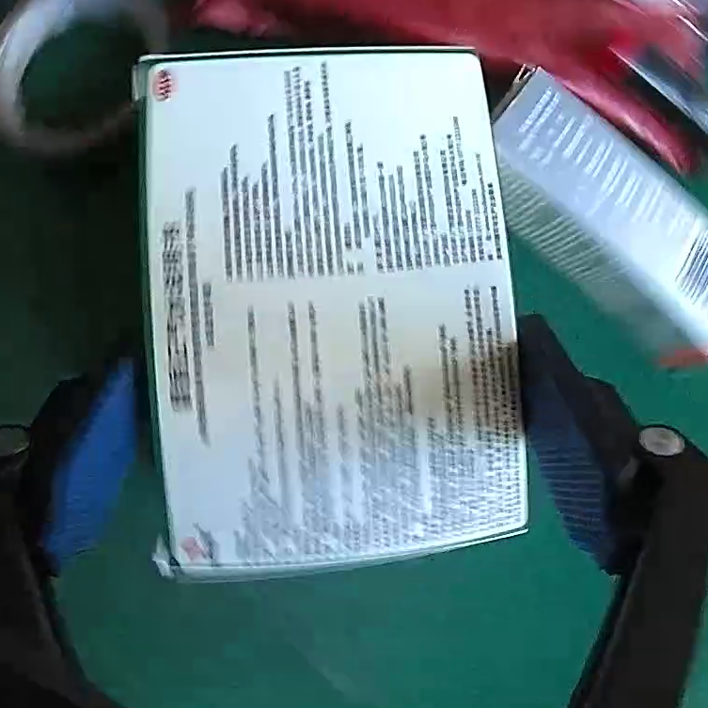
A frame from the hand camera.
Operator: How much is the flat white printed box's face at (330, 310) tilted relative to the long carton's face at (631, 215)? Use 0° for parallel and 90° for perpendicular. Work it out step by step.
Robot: Normal (right, down, forward): [0.16, -0.02, -0.99]
Other normal: [0.07, 0.04, -1.00]
Result: 6°
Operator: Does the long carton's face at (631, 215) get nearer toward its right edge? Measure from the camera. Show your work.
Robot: Normal (right, down, forward): [0.07, 0.04, -1.00]
Result: nope
